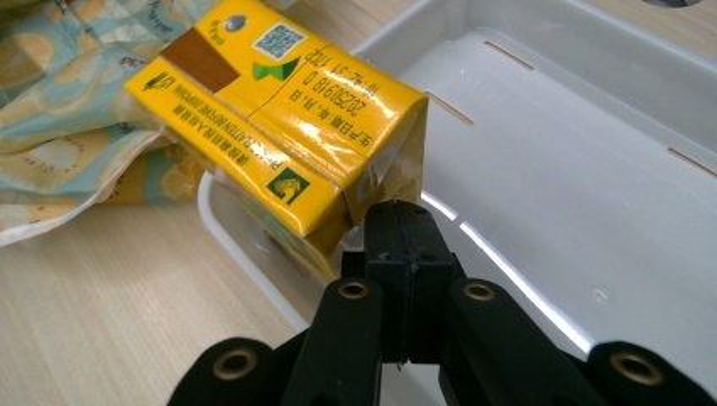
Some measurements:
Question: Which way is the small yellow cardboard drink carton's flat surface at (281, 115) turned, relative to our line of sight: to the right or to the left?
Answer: left

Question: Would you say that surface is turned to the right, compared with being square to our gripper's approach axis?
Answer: no

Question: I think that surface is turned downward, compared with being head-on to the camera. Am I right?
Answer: no

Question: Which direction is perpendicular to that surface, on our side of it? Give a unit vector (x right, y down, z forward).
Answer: (-0.12, -0.29, -0.95)

